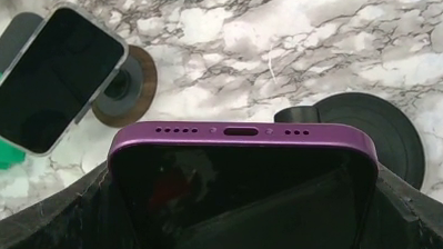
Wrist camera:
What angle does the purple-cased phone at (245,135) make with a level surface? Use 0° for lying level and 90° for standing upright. 26 degrees.
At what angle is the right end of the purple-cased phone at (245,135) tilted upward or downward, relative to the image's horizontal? 0 degrees.
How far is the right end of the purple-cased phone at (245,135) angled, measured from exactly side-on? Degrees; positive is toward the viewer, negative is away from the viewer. 1
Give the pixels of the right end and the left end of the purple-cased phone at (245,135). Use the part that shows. (378,136) and (109,134)
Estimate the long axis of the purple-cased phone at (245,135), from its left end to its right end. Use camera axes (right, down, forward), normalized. x=1.00, y=0.01, z=-0.07
